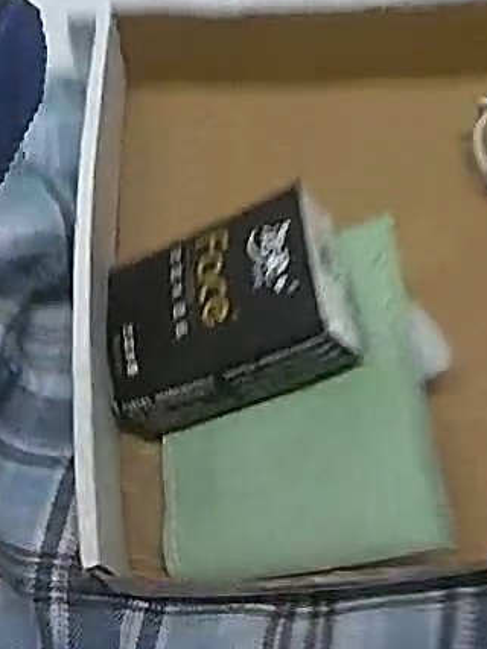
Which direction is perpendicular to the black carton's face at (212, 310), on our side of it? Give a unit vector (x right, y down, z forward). [-0.55, -0.38, -0.75]
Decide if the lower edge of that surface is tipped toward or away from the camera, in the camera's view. toward
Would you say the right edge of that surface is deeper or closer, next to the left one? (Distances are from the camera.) closer
